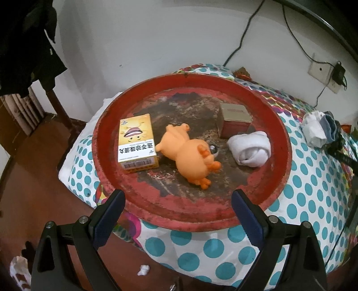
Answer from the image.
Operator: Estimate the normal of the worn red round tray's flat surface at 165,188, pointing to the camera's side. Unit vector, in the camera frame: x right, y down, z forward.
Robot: x=-0.01, y=-0.62, z=-0.78
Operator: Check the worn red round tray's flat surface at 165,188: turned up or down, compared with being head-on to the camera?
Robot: up
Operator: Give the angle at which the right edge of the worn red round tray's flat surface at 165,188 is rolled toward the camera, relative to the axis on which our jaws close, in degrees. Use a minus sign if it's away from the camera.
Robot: 2
